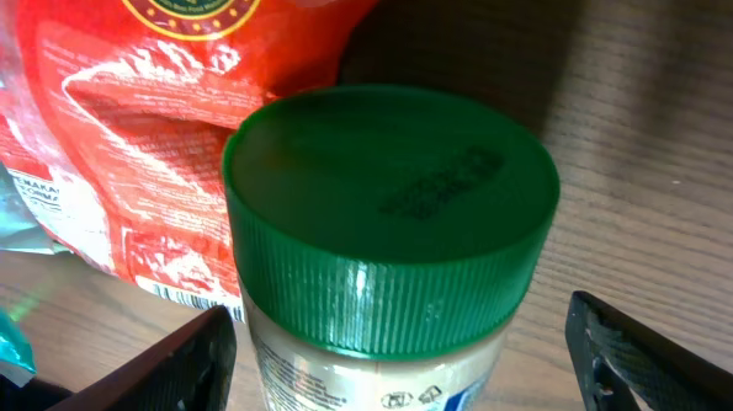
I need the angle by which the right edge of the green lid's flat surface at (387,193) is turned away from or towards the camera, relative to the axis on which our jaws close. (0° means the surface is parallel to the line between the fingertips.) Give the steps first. Normal (right, down, forward): x=0.04, y=-0.69, z=-0.72
Line between the fingertips: x=1.00, y=0.01, z=-0.07
Result: Away by 5 deg
